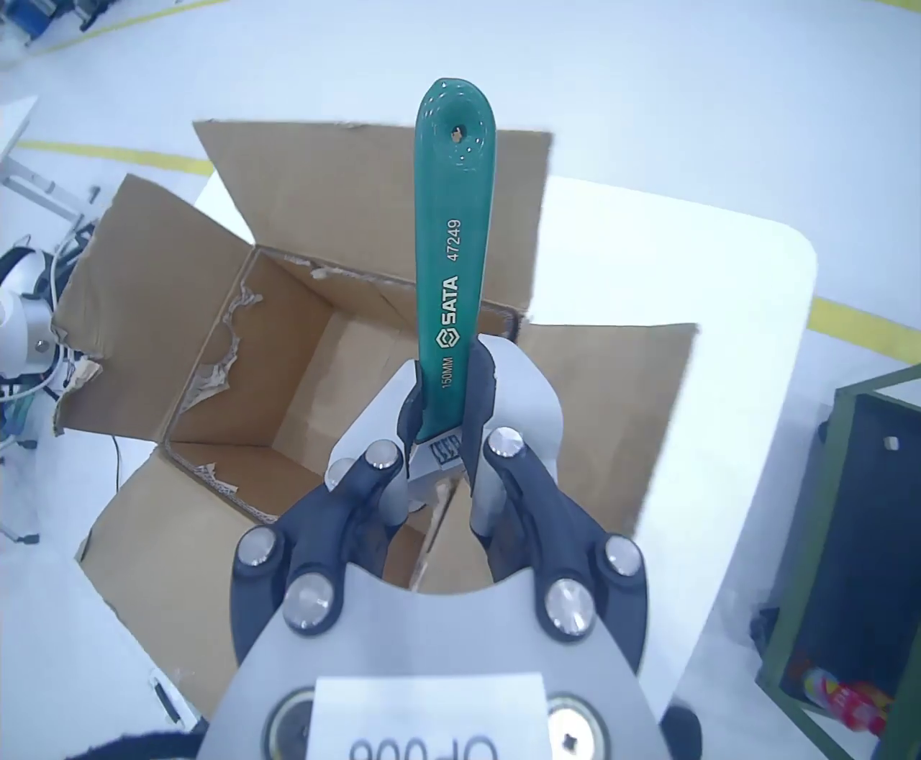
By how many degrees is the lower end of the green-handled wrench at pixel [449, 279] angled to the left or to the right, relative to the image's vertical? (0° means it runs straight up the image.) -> 3° to the left.
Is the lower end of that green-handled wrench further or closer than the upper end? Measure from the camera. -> Further.
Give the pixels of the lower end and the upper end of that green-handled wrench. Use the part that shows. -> [439, 443] and [459, 79]
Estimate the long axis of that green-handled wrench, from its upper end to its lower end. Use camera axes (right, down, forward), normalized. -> [-0.07, 0.84, 0.54]
